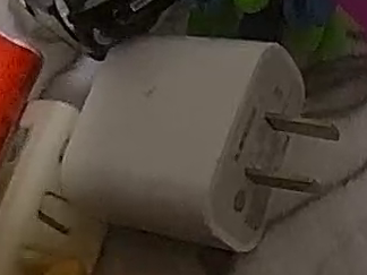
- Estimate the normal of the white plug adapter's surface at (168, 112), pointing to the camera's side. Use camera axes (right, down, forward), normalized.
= [-0.50, -0.39, -0.77]
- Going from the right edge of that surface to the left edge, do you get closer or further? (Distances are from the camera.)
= further
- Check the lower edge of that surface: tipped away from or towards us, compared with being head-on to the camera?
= towards us
